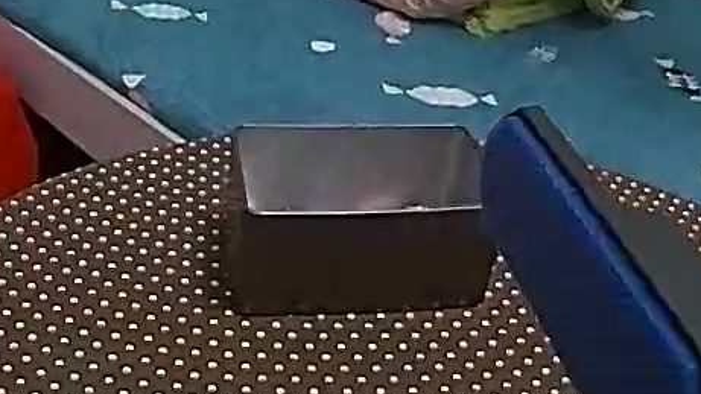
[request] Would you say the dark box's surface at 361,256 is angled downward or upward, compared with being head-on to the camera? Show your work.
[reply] Normal (right, down, forward): (0.19, 0.54, -0.82)
Result: Down
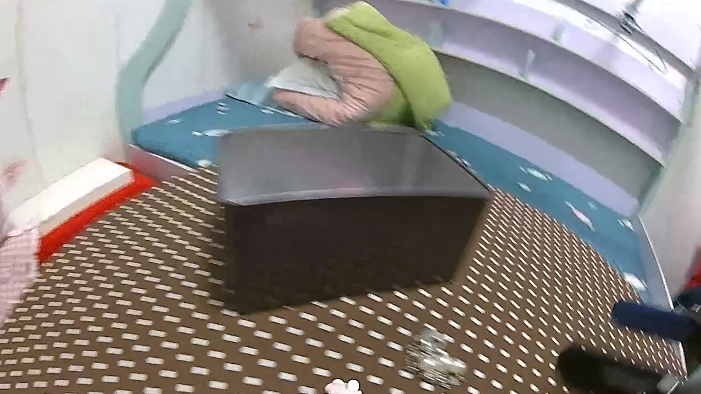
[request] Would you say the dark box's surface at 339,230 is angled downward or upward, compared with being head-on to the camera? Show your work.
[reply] Normal (right, down, forward): (0.33, 0.50, -0.80)
Result: Down
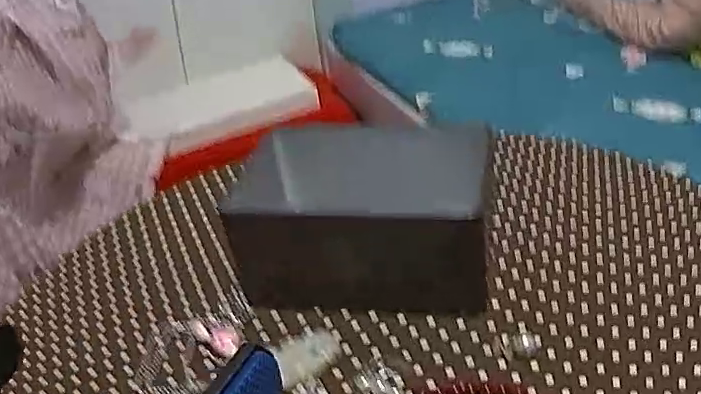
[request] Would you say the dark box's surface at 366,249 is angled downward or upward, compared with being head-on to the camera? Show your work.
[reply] Normal (right, down, forward): (-0.25, 0.56, -0.79)
Result: Down
